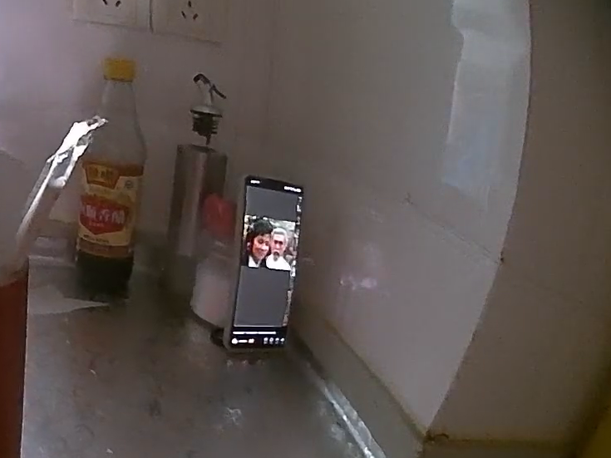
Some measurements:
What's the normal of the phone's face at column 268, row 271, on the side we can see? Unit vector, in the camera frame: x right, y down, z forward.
(0.64, 0.16, -0.75)
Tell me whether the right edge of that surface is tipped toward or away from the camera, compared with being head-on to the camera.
away from the camera
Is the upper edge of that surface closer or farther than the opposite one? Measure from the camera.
closer
